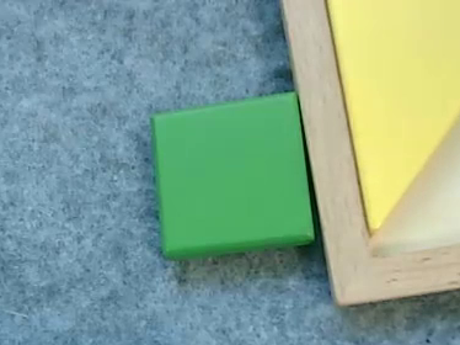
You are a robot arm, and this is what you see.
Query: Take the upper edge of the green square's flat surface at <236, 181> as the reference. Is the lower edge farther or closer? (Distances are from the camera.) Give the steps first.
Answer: Normal (right, down, forward): x=-0.07, y=-0.31, z=-0.95
Result: closer
